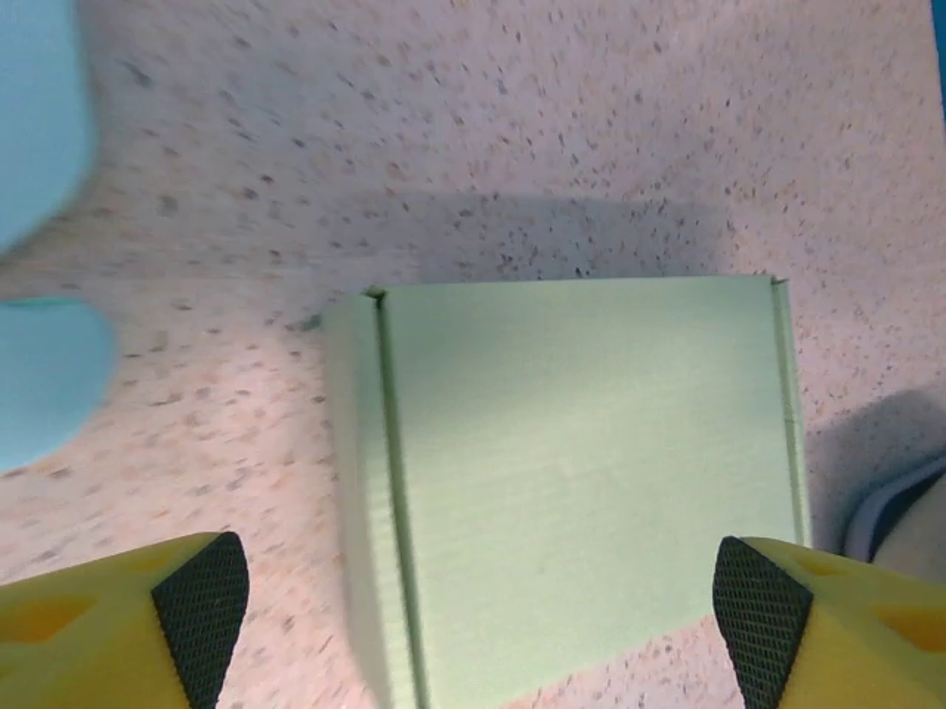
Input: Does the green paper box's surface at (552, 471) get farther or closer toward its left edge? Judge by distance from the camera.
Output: Closer.
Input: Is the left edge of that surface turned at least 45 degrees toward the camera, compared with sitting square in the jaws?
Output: Nope.
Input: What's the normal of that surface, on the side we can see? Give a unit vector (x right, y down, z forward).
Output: x=0.47, y=-0.06, z=-0.88
